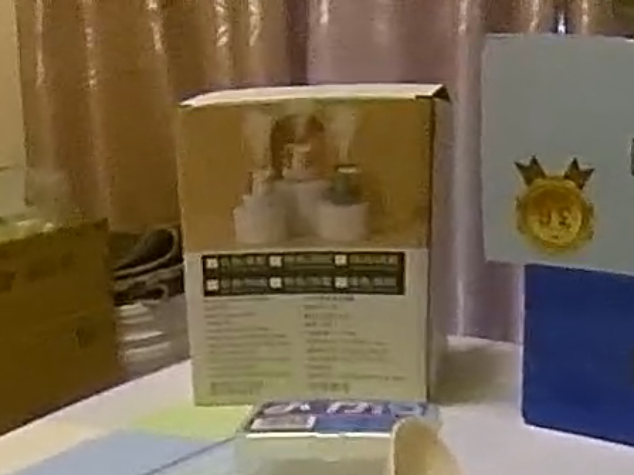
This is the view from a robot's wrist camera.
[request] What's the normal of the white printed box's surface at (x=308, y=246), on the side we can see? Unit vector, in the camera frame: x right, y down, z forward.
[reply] (-0.21, 0.11, -0.97)
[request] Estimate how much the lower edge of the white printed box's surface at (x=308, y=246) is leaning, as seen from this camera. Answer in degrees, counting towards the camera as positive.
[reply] -7
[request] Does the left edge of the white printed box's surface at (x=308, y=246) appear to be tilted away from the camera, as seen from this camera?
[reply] Yes
